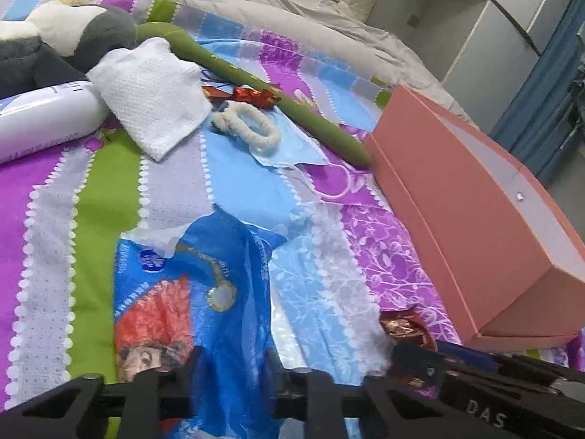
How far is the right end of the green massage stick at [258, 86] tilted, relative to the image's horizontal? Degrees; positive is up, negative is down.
-32
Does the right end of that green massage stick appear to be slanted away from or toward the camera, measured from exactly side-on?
toward
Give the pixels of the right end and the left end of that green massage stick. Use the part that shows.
[368, 166] and [138, 23]
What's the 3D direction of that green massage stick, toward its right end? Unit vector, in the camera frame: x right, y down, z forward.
(0.74, 0.65, -0.15)
